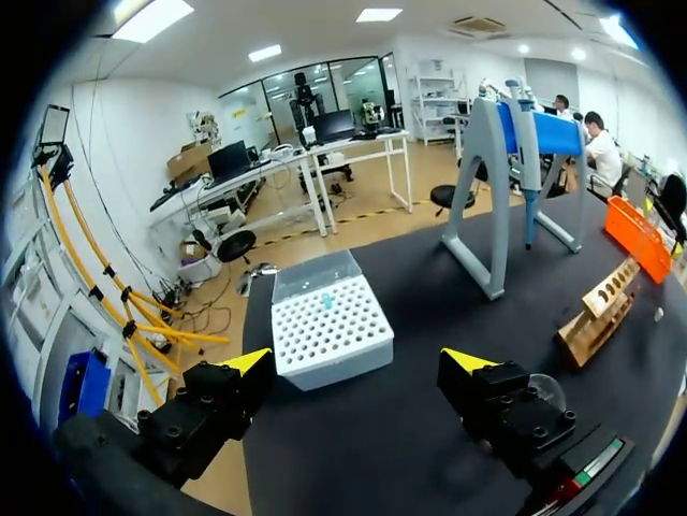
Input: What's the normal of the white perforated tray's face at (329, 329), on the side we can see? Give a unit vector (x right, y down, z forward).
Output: [-0.19, -0.77, -0.61]
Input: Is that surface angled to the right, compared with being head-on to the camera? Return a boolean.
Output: false
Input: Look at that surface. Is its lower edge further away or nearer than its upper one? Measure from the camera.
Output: nearer
